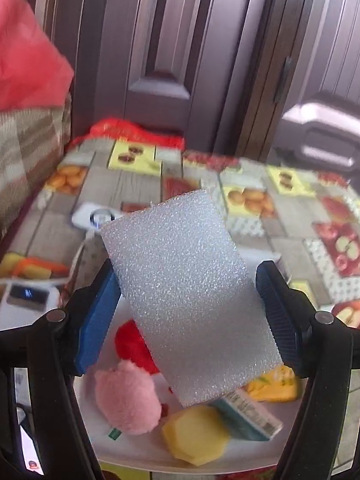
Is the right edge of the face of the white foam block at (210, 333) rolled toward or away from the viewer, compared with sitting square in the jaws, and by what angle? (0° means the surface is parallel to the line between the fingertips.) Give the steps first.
Normal (right, down, forward): x=0.10, y=-0.12, z=-0.99
Line between the fingertips: x=1.00, y=0.01, z=-0.02
Result: Away by 6°.

